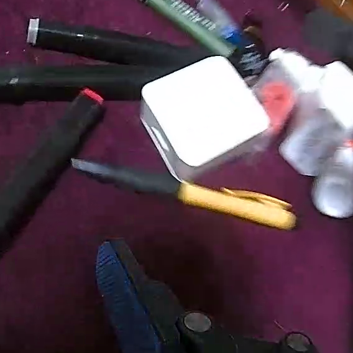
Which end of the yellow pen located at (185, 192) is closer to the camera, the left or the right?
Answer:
left
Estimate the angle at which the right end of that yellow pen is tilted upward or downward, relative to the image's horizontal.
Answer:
down by 13°
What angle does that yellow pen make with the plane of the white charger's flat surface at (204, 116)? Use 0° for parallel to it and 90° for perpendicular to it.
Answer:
9°
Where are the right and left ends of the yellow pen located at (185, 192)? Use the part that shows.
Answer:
(297, 218) and (70, 165)
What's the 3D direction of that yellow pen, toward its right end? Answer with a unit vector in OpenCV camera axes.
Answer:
x=0.93, y=0.22, z=0.31
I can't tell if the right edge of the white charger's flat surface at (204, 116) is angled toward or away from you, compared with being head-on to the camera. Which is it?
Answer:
away
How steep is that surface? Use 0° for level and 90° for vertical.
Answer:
18°
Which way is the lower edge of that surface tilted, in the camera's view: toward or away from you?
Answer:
toward
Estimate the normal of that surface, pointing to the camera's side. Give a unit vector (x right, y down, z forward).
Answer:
x=0.21, y=-0.27, z=-0.94
